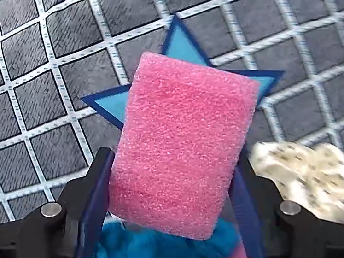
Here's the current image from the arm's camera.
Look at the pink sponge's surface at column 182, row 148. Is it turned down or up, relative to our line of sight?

Down.

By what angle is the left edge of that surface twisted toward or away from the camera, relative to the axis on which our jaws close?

5° away from the camera.

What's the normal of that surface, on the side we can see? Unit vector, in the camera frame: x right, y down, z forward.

(-0.07, 0.14, -0.99)

